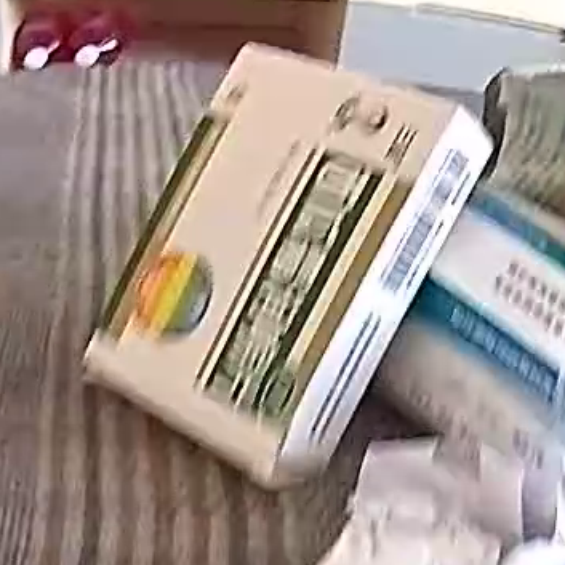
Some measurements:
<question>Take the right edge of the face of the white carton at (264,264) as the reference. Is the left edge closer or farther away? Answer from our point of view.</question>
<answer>Farther away.</answer>
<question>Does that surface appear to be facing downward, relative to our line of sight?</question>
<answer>Nope.</answer>
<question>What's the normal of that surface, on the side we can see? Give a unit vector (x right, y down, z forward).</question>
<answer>[-0.47, -0.24, -0.85]</answer>
